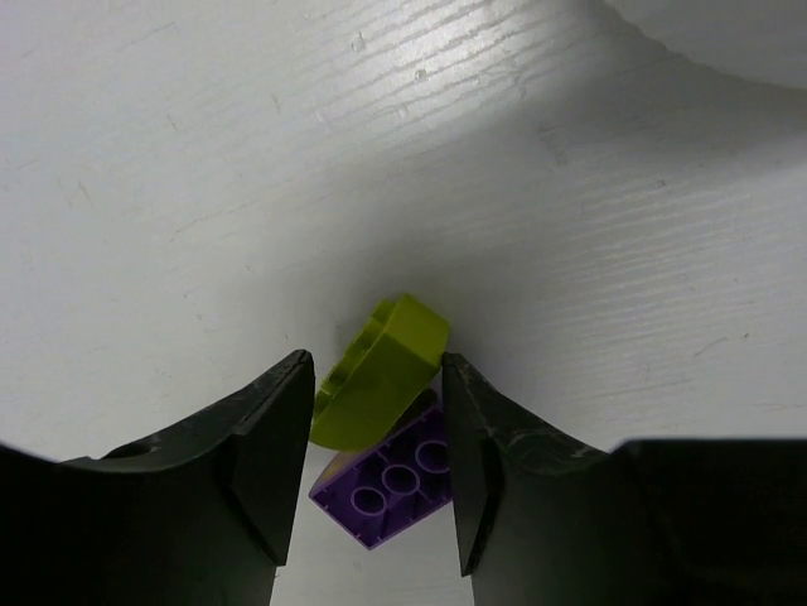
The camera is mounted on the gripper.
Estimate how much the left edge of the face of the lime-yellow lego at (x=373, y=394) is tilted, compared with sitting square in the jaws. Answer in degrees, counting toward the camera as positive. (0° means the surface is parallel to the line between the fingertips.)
-11
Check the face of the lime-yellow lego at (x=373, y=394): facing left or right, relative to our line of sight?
Left
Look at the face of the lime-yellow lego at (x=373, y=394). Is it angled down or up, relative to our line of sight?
Down
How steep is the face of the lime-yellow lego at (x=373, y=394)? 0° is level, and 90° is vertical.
5 deg
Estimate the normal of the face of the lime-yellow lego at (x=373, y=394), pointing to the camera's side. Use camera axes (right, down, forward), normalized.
x=-0.18, y=0.28, z=-0.94
